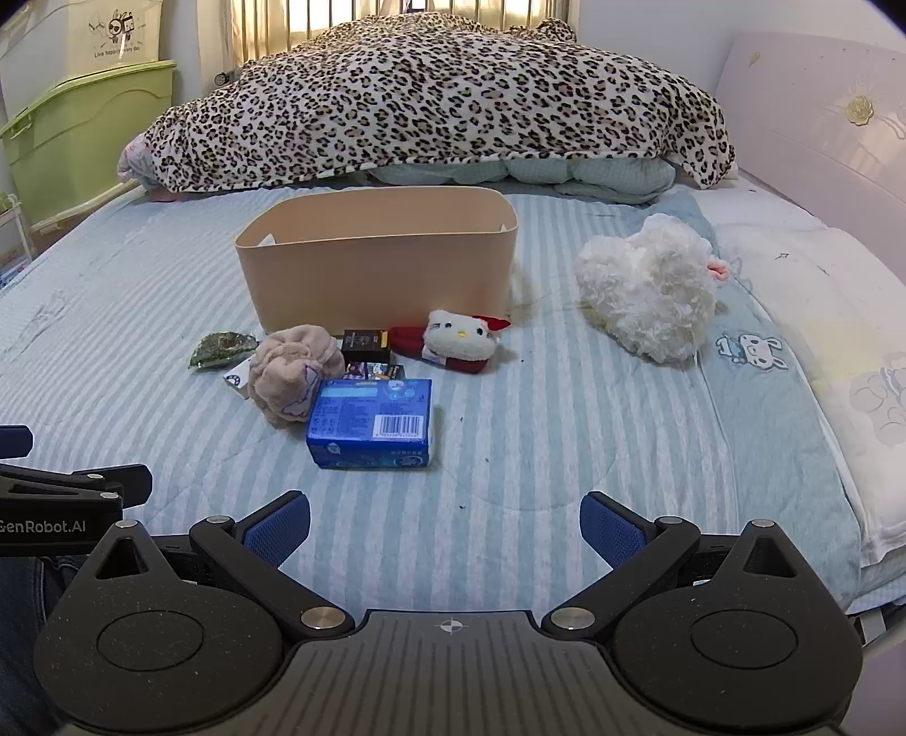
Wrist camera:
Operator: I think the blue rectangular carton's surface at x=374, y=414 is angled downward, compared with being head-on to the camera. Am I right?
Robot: no
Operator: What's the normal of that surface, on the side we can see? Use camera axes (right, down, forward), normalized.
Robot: [0.00, -0.69, -0.72]
